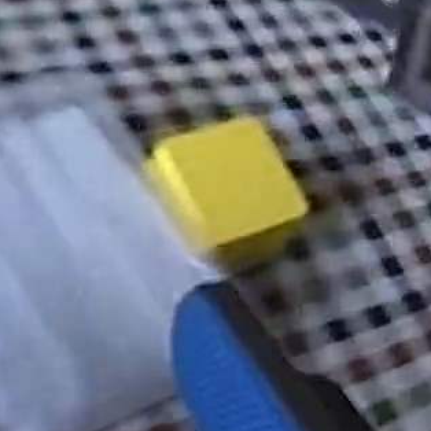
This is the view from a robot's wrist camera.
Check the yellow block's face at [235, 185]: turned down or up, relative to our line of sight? Up
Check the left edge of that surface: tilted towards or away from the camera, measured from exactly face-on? Towards the camera
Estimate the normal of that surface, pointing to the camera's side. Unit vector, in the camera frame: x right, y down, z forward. (0.34, -0.50, -0.80)
